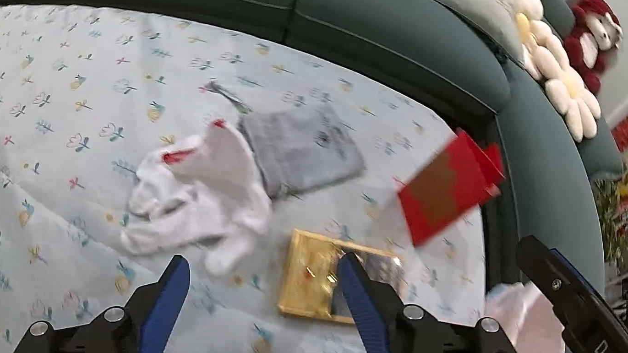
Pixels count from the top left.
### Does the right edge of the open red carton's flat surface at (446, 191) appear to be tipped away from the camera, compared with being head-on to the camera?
no

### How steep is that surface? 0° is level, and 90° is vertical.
88 degrees

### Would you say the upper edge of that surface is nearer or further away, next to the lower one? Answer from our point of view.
nearer

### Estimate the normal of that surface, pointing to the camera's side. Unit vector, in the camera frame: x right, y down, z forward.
(-0.91, 0.10, -0.41)

